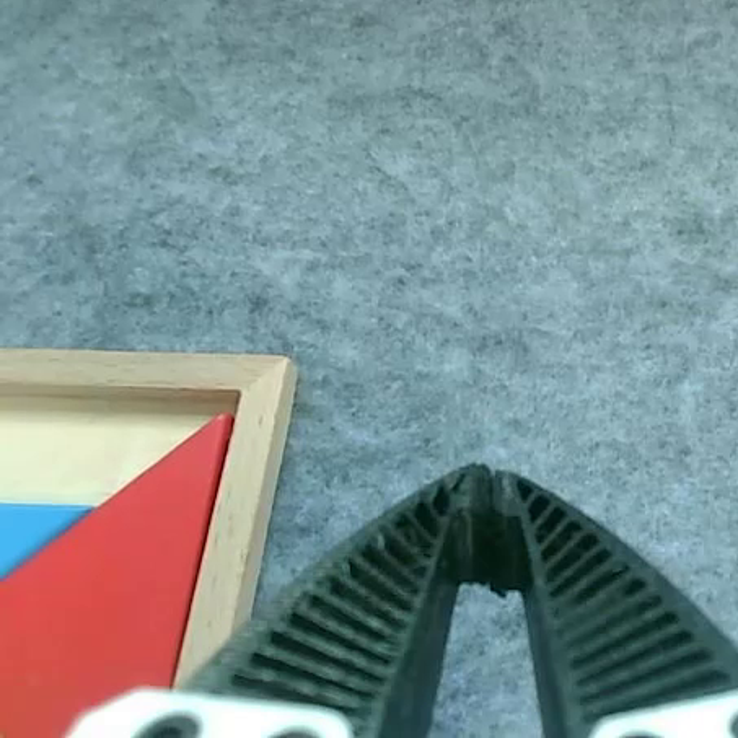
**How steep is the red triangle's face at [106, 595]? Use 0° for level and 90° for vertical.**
2°

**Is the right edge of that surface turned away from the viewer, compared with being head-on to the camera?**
No

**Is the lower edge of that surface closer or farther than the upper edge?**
Closer

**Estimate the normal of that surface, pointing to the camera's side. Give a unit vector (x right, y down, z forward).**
[-0.20, -0.41, -0.89]

